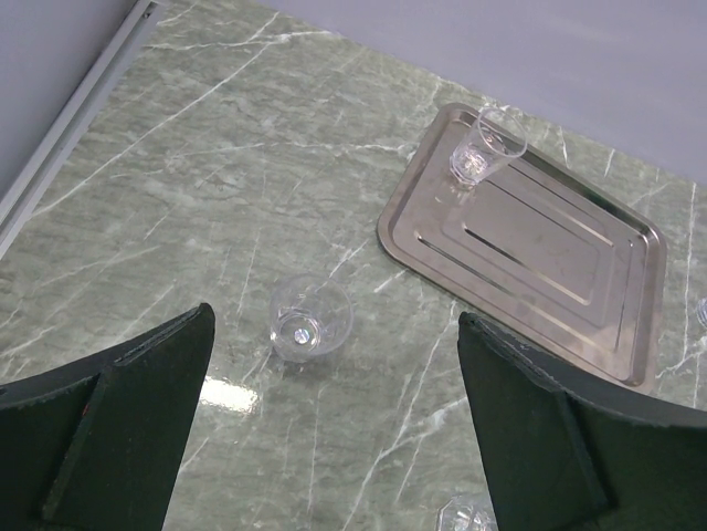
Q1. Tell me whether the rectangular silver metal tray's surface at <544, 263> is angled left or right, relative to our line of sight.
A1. Right

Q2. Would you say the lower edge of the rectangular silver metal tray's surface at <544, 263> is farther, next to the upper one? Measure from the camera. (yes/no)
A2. No

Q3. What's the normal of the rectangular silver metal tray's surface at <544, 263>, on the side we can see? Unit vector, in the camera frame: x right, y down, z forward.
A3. (0.28, -0.40, -0.87)

